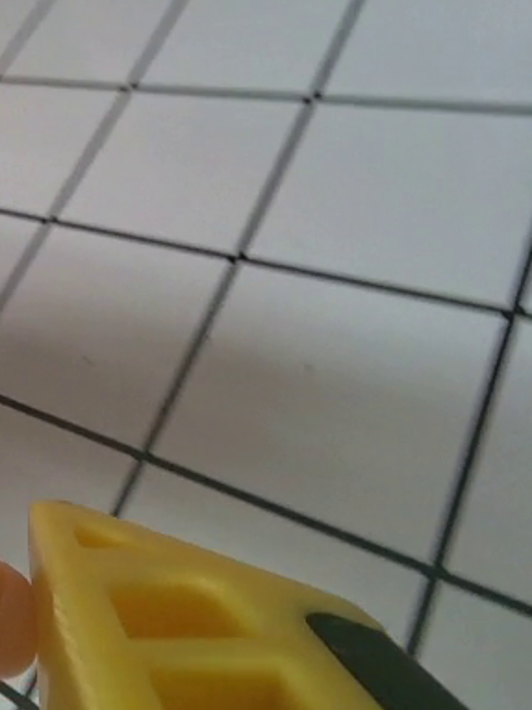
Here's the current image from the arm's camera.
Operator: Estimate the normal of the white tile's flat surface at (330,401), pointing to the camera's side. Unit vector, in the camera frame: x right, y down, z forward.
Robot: (-0.10, -0.49, -0.86)
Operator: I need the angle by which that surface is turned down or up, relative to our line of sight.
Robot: up by 26 degrees
